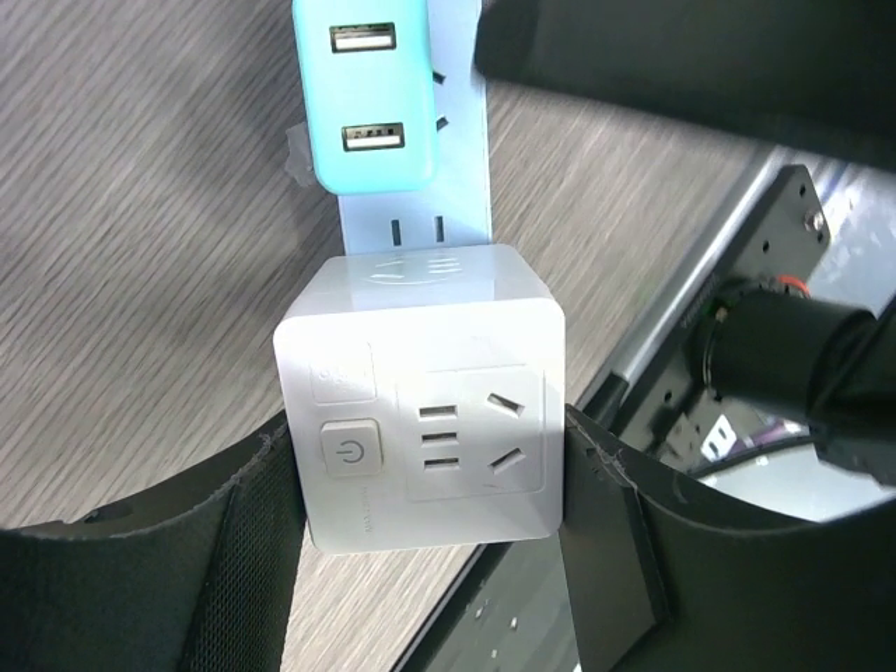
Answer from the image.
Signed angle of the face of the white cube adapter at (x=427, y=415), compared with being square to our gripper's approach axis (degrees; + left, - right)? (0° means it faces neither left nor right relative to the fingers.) -3
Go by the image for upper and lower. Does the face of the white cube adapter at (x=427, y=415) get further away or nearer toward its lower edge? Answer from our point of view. Further away
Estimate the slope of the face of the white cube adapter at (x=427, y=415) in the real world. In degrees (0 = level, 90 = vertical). 28°
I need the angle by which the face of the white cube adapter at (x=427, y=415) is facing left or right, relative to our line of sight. 1° right
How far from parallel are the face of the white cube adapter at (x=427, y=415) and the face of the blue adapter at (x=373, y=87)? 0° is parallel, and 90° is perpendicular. 2°
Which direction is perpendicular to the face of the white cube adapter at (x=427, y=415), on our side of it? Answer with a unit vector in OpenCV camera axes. x=0.06, y=0.30, z=-0.95
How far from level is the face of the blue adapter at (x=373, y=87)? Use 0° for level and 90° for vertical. 26°
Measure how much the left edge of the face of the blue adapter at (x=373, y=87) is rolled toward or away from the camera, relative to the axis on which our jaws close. 5° toward
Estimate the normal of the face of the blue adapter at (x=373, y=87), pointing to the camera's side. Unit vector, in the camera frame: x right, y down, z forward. x=0.09, y=0.30, z=-0.95
